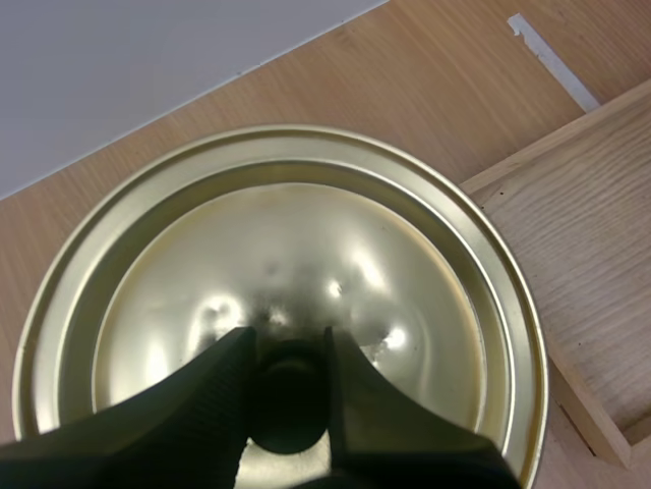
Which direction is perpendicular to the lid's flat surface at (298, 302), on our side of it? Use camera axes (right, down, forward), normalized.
(0.02, -0.12, -0.99)

